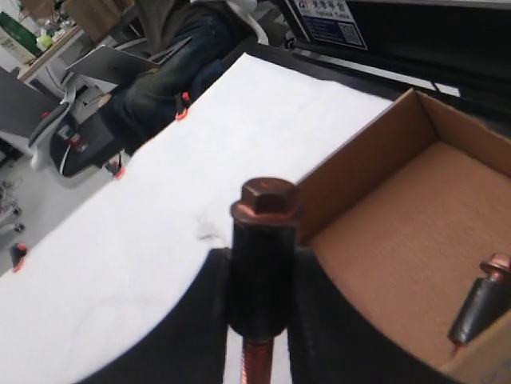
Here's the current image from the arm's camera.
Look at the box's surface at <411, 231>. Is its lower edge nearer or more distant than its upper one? nearer
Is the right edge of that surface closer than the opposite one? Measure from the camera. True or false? true
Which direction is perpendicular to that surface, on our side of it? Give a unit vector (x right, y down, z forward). [-0.57, -0.57, -0.59]
